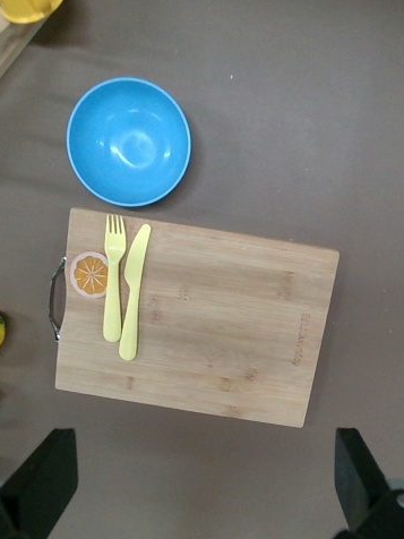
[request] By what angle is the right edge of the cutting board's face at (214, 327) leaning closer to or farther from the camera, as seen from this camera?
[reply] 4° closer
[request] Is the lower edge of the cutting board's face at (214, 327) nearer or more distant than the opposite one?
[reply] more distant
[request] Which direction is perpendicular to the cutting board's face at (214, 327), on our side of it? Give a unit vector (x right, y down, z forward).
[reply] (-0.10, 0.19, -0.98)
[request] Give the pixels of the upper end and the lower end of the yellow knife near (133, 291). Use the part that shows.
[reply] (140, 223) and (127, 360)
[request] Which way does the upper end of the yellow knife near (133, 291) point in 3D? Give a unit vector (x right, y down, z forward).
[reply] (0.12, -0.98, -0.18)
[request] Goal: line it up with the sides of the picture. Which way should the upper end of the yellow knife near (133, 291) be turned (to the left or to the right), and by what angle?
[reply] turn it 5° left
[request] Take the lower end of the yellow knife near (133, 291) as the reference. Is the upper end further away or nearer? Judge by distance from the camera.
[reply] nearer
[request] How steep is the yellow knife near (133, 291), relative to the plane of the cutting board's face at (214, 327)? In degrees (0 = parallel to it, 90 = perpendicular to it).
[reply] 1°
